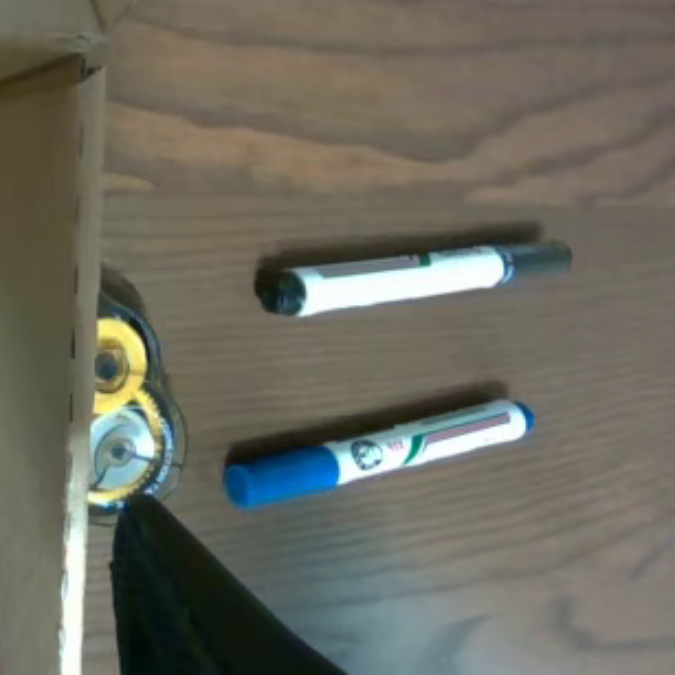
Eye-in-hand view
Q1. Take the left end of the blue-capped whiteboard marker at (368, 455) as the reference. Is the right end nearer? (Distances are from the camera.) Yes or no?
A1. no

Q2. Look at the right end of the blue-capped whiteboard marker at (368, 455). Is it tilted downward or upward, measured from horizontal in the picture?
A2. up

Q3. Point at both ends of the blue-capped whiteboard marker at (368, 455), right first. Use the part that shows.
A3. (532, 414) and (226, 491)

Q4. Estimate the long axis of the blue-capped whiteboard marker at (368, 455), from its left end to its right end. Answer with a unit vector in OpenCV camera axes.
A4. [0.71, -0.16, 0.68]

